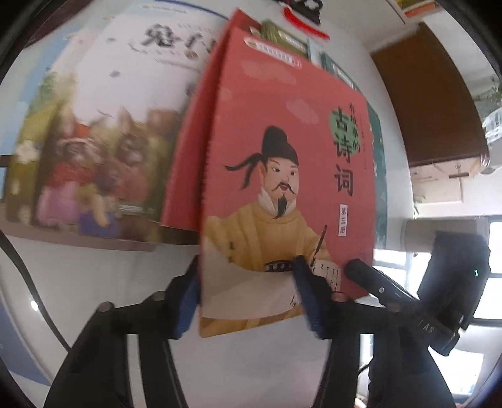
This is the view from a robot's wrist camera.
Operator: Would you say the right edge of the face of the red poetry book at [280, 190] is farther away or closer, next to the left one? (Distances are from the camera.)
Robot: farther away
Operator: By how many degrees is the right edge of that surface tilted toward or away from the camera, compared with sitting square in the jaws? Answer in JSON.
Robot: {"direction": "away", "degrees": 24}
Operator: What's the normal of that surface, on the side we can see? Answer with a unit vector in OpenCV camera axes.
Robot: (0.42, -0.03, -0.91)
